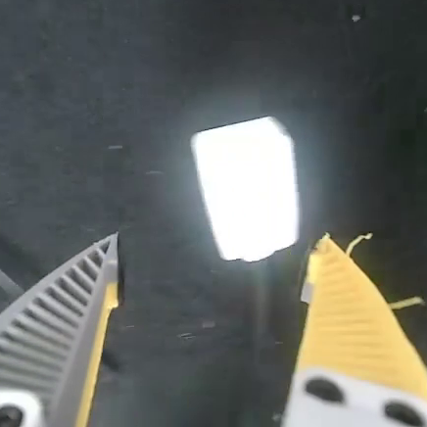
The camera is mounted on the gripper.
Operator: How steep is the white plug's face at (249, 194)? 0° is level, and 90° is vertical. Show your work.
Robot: Normal (right, down, forward): x=0.12, y=0.54, z=-0.83
Up: x=0.13, y=0.55, z=-0.82
Result: 1 deg
